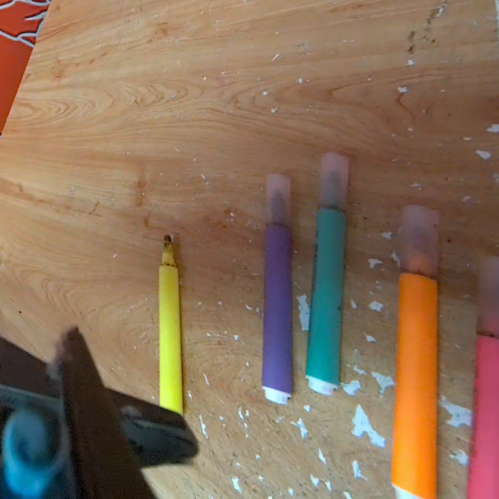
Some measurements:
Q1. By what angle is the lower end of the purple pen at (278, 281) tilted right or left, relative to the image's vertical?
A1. 0°

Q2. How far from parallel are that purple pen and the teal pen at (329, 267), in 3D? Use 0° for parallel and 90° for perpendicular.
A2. 5°

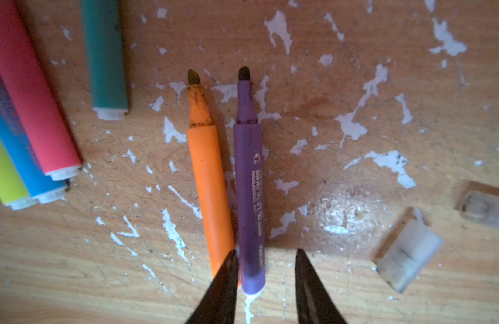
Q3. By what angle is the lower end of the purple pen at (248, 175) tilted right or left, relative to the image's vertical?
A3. Right by 3°

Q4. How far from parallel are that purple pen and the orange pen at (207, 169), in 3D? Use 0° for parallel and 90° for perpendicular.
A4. 5°

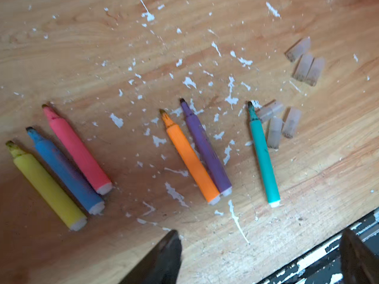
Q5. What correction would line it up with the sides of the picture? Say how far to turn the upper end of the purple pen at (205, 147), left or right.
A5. Turn it right by 26°

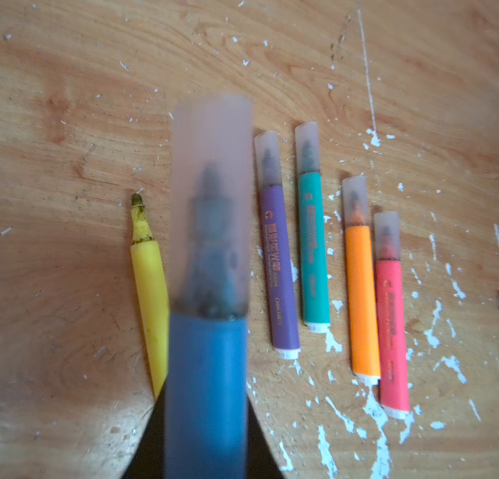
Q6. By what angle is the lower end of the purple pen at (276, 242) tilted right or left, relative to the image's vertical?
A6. Right by 5°

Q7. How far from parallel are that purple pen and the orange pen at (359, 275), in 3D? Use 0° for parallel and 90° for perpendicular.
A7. 6°

